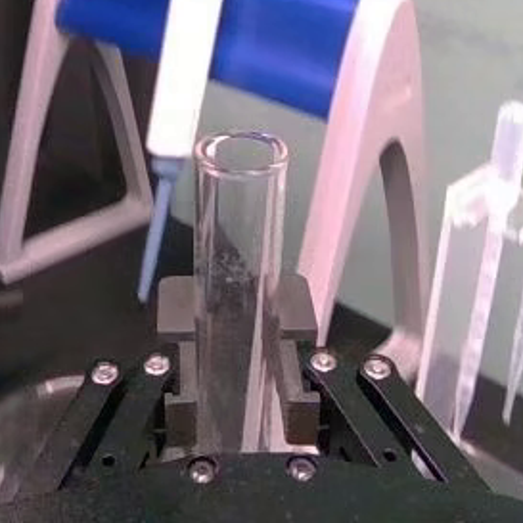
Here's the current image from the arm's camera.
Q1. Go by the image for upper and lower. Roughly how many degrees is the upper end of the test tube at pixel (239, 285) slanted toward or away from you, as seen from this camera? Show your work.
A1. Ends: upper (246, 133); lower (230, 453)
Axis, lower to upper (right, down, forward): (0.06, -0.88, -0.47)
Result: toward by 31°

